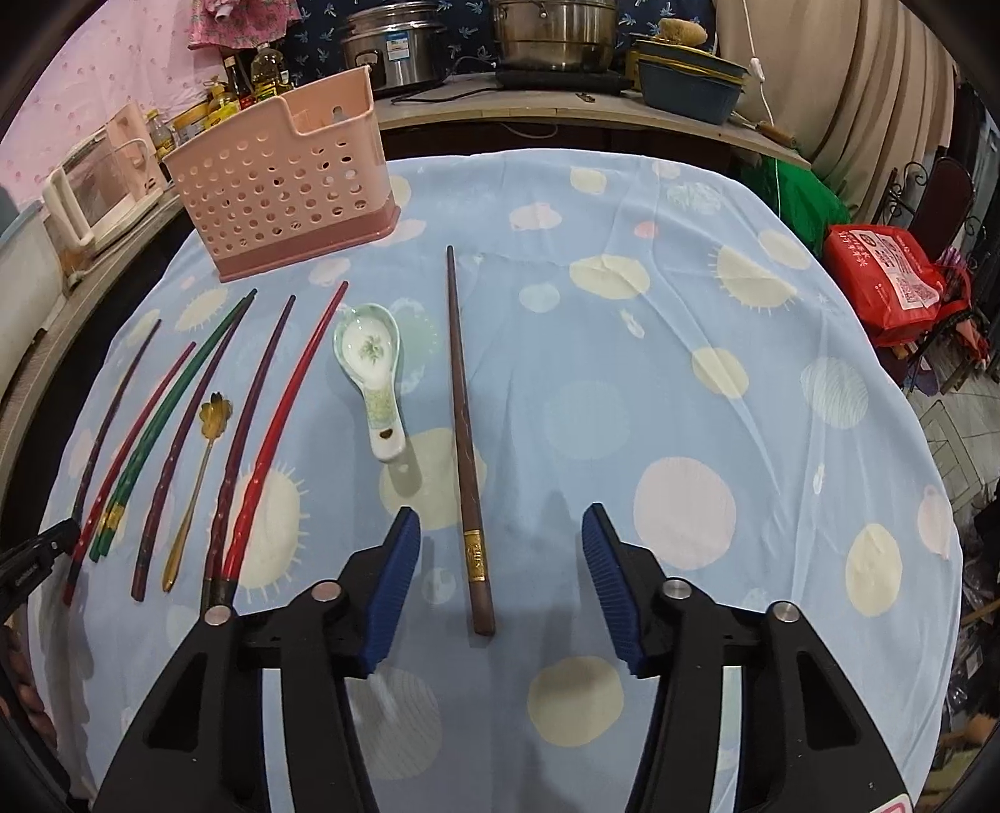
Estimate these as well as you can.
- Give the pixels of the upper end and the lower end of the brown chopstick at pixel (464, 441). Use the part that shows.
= (449, 245) and (485, 636)
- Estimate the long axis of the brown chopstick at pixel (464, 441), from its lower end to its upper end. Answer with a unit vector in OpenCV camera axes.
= x=-0.13, y=-0.80, z=0.58
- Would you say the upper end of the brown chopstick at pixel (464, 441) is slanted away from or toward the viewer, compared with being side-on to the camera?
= Away.
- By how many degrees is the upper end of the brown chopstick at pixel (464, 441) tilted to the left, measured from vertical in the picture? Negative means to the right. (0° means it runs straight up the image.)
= 5
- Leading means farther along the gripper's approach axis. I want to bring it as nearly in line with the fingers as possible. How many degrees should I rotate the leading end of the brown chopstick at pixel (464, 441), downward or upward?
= Turn it 41° down.
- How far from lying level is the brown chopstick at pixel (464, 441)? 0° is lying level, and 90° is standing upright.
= 1°.
